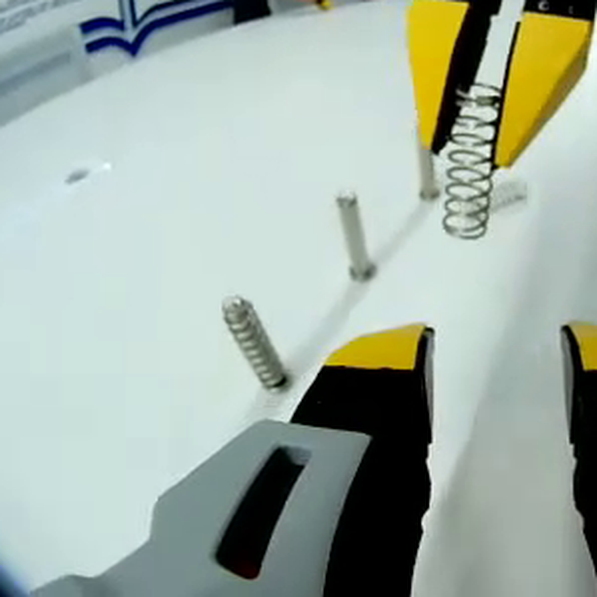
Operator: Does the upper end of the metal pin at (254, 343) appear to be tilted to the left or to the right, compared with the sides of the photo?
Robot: Left
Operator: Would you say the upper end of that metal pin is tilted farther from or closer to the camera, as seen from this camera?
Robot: Closer
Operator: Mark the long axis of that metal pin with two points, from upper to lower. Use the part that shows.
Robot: (230, 296) and (280, 389)
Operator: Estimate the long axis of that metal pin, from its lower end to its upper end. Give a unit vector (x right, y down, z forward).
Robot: (-0.24, -0.70, -0.67)
